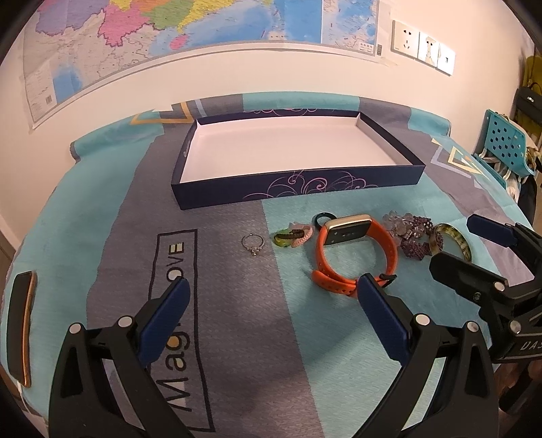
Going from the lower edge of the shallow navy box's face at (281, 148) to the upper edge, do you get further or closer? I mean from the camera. further
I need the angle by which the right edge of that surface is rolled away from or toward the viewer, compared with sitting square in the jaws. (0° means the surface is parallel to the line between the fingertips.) 0°
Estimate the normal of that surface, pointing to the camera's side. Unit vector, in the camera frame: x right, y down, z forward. [0.00, -0.65, -0.76]
